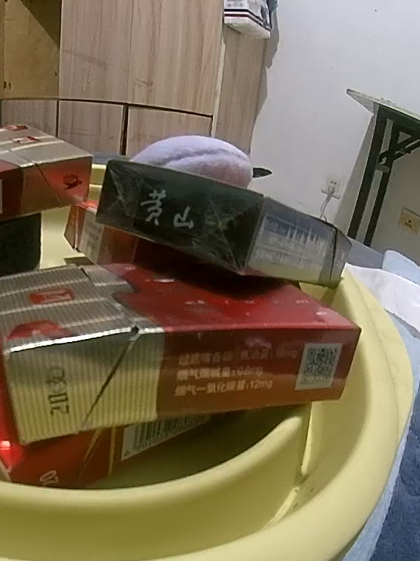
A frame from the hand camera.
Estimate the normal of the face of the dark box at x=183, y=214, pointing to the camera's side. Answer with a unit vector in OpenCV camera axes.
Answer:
(-0.39, 0.04, -0.92)
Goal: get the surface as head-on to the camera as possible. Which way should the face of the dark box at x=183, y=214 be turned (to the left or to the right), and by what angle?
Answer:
Turn it 26° to the right
